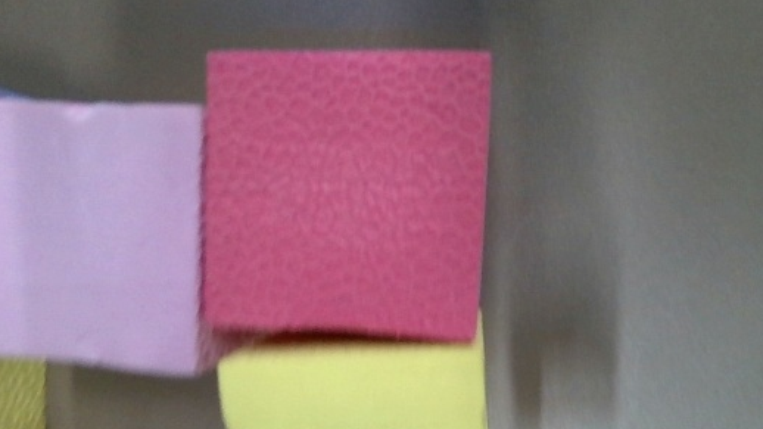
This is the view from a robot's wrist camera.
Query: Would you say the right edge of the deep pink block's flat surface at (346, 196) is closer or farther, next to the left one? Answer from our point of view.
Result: Closer.
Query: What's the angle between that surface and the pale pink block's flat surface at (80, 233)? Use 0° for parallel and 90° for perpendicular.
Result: 3 degrees.
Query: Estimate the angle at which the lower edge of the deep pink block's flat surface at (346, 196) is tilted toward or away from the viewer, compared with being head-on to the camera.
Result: Toward by 1 degree.
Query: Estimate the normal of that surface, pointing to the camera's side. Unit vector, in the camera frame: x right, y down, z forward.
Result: x=-0.11, y=0.01, z=-0.99
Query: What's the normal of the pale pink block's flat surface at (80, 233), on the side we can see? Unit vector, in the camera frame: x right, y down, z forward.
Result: x=-0.16, y=-0.03, z=-0.99
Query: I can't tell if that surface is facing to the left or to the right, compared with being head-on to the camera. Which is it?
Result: Left.
